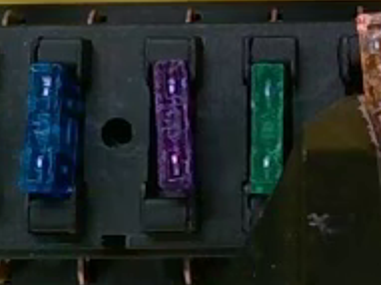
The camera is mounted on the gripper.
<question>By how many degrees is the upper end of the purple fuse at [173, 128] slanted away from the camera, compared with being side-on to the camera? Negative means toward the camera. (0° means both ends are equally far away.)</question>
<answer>7</answer>
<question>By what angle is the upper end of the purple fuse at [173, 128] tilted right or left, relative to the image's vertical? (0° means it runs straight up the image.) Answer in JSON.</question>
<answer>{"direction": "left", "degrees": 2}</answer>
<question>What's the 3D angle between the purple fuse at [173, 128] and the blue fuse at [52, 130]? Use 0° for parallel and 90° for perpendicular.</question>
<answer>4 degrees</answer>
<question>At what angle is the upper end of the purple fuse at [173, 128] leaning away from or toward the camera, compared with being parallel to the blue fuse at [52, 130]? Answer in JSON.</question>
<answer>{"direction": "toward", "degrees": 3}</answer>
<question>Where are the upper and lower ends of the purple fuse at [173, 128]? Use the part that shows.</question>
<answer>[170, 60] and [175, 196]</answer>
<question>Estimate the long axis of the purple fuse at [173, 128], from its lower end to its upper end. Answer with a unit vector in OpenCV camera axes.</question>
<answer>[-0.05, -0.99, 0.10]</answer>
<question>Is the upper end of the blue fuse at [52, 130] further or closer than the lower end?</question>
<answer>further</answer>
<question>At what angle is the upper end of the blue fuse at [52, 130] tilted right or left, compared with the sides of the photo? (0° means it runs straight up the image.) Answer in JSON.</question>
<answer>{"direction": "right", "degrees": 2}</answer>
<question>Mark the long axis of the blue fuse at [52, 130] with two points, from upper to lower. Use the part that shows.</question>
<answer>[54, 63] and [49, 198]</answer>
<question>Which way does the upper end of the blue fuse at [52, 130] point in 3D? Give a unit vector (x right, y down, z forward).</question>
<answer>[-0.02, -0.99, 0.16]</answer>
